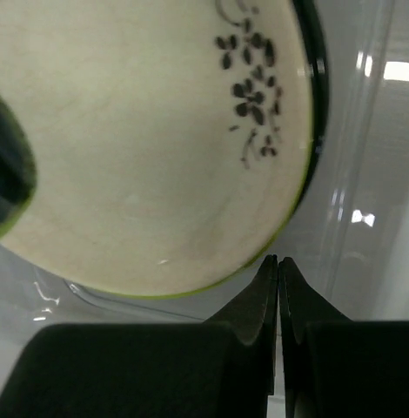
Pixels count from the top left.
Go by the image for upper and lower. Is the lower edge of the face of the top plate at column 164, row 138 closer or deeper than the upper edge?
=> deeper
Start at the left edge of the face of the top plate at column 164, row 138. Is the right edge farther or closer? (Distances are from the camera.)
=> closer
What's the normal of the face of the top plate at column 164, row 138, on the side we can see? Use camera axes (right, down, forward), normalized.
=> (-0.45, 0.39, -0.80)
